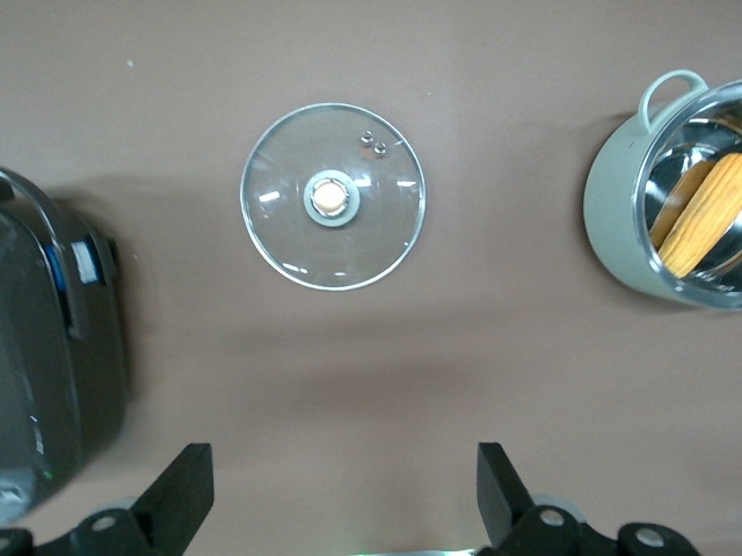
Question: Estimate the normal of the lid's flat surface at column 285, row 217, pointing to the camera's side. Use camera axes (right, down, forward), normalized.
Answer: x=0.00, y=0.14, z=-0.99

